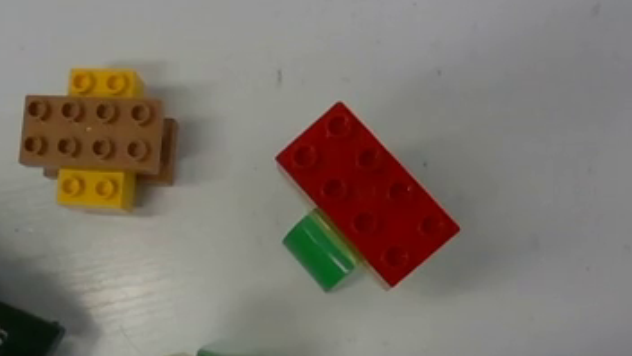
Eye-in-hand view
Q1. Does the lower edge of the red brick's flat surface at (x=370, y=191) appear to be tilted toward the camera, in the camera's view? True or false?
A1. true

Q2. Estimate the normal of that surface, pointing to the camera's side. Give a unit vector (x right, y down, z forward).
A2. x=-0.07, y=-0.17, z=-0.98

